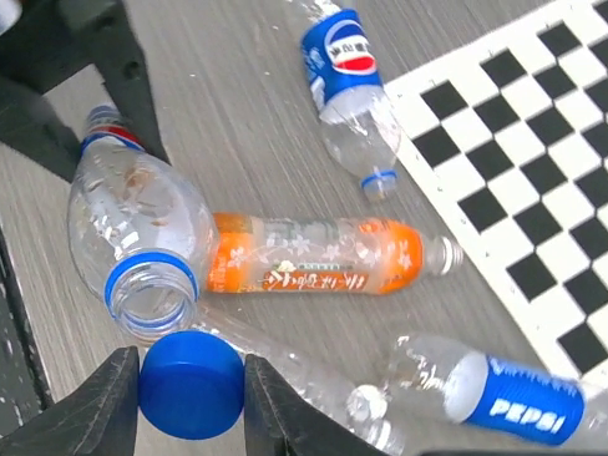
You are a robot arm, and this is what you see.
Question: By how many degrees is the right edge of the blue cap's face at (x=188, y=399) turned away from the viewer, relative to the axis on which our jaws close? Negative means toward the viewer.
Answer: 1

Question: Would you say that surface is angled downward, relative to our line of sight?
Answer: Yep.

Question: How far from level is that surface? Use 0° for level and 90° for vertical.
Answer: 45 deg.

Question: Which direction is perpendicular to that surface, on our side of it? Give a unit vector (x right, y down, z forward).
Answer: [0.18, 0.39, -0.90]

